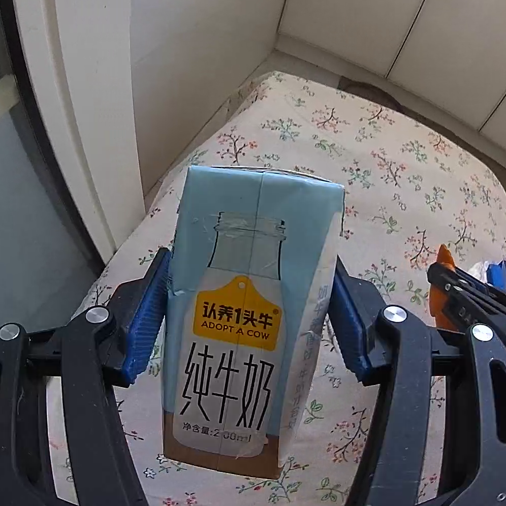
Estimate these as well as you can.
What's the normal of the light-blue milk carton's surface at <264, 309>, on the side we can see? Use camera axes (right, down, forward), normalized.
x=-0.06, y=0.02, z=-1.00
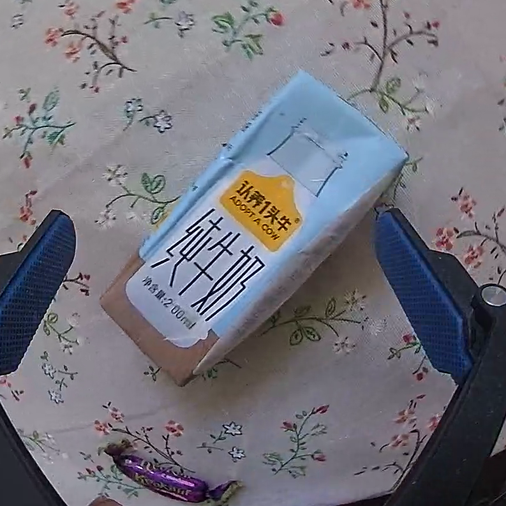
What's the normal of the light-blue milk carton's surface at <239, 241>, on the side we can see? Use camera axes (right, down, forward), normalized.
x=-0.17, y=0.09, z=-0.98
